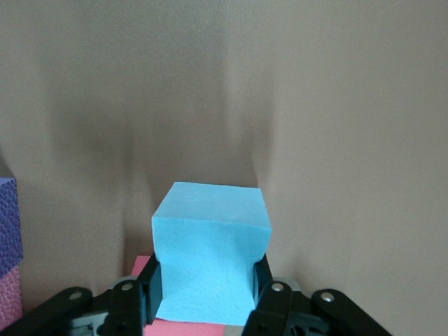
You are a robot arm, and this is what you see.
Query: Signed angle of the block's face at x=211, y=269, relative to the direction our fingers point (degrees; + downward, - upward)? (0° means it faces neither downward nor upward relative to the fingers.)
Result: 11
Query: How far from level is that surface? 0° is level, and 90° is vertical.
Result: 6°.
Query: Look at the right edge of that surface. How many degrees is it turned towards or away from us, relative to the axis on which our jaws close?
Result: 0°.
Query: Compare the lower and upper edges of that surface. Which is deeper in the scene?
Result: Lower.
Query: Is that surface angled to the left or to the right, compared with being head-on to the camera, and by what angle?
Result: Left by 3°.
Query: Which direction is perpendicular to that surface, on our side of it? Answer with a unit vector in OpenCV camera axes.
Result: x=-0.01, y=0.27, z=-0.96
